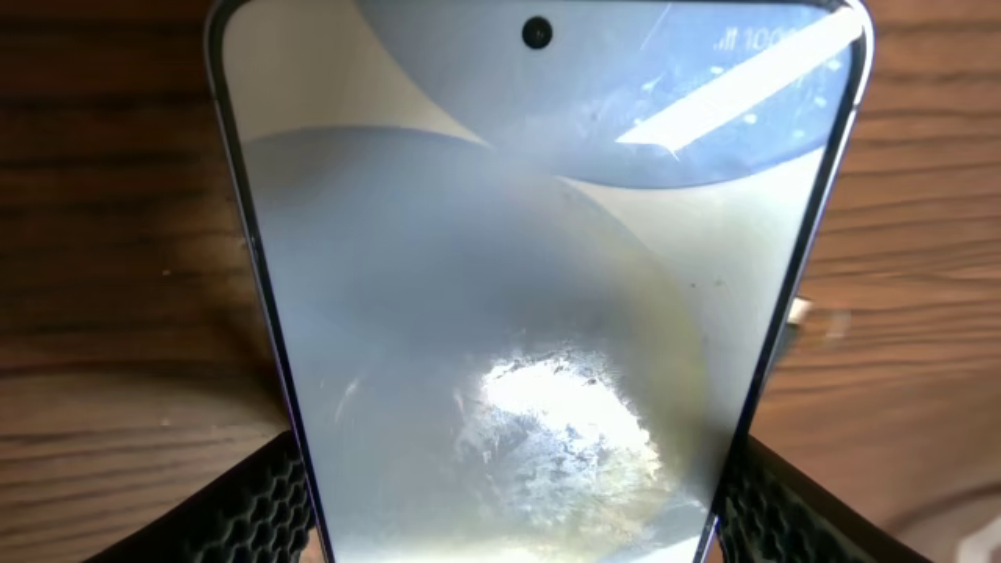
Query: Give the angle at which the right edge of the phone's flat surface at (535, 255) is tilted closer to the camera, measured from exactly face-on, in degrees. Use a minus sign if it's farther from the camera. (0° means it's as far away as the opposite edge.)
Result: -4
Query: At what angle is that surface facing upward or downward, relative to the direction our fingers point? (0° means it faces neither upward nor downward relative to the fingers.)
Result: 1 degree up.
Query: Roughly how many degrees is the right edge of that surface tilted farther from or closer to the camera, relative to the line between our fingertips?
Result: 1 degree farther.
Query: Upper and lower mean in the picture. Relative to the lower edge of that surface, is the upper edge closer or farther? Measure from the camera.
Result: Closer.
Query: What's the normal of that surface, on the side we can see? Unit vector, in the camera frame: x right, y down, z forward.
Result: [0.01, 0.42, -0.91]
